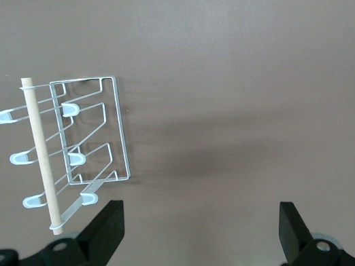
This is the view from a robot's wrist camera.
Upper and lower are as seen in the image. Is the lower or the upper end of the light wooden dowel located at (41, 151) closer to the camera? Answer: upper
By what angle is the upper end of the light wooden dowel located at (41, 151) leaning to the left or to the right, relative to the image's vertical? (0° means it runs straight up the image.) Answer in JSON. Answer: {"direction": "left", "degrees": 12}
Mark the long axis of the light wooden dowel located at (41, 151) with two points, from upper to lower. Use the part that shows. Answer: (26, 78) and (57, 225)
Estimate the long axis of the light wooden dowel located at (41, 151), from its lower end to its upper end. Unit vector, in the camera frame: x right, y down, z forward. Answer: [-0.09, -0.95, -0.30]
